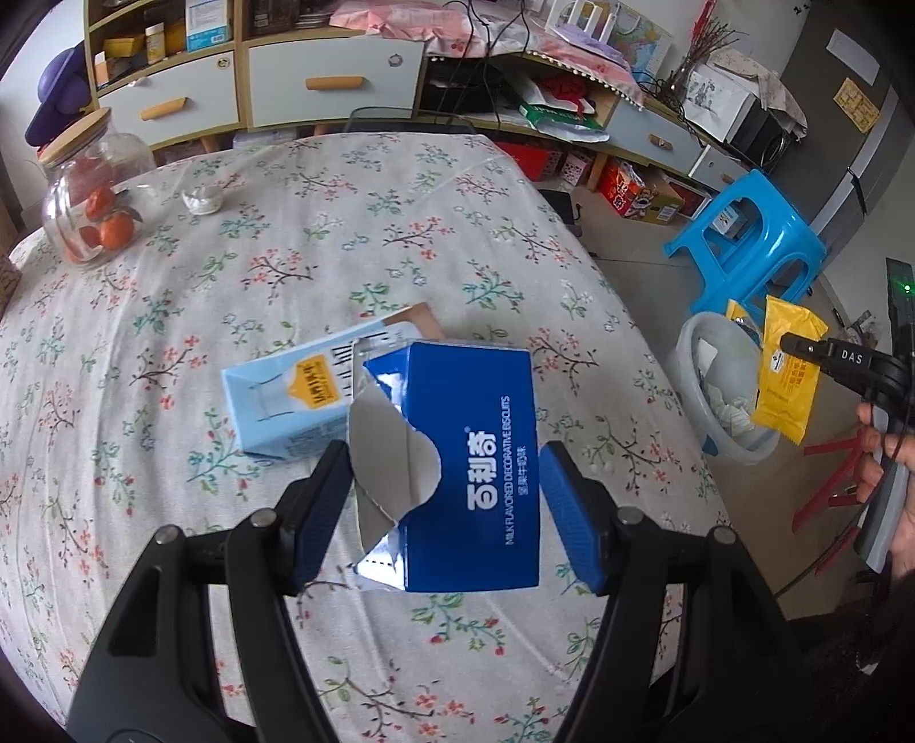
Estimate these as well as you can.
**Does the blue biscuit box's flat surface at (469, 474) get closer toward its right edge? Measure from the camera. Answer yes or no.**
No

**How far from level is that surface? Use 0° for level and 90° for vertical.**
5°

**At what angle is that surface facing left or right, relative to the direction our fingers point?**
9° right

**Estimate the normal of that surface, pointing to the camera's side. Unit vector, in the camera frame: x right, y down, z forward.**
x=0.17, y=-0.40, z=-0.90

